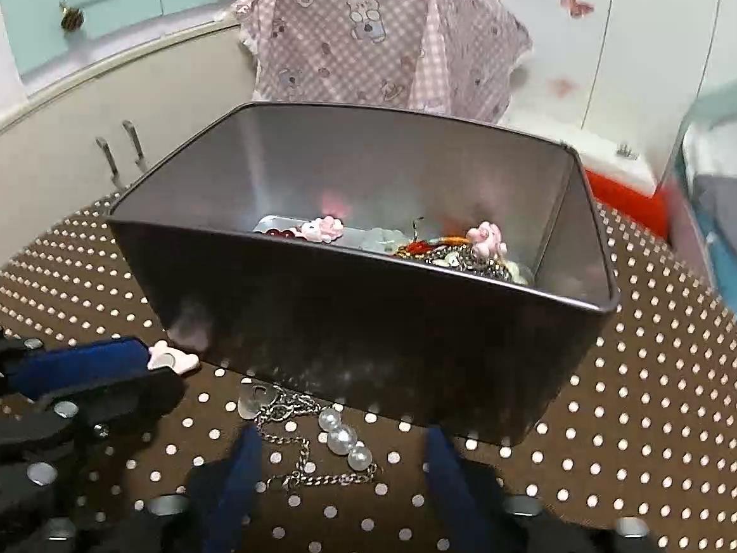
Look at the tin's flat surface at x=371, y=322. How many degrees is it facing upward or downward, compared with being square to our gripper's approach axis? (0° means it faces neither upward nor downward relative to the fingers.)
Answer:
38° downward.
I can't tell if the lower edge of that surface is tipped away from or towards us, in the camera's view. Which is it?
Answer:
Away from us.
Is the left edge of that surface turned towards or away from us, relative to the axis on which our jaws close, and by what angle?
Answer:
20° away from us.
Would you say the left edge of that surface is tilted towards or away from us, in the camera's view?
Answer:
Away from us.
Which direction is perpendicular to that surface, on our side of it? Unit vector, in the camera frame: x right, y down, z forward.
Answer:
x=-0.30, y=0.65, z=-0.70
